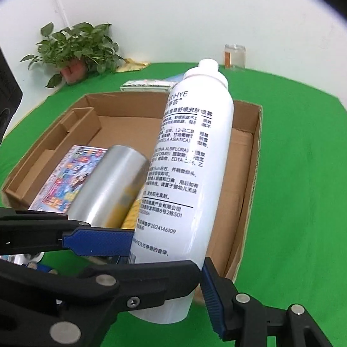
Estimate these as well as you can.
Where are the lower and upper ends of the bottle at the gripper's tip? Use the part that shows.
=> 164,272 and 208,58
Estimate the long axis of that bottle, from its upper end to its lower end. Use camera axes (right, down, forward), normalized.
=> (-0.22, 0.94, -0.25)
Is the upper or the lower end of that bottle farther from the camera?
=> The upper end
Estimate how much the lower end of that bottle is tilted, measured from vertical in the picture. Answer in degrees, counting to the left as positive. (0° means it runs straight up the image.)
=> 12
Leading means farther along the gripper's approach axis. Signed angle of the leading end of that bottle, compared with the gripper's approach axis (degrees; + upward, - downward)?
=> 72
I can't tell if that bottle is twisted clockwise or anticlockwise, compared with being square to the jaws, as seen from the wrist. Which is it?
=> Clockwise
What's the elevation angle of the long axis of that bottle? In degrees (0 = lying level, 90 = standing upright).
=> 25°
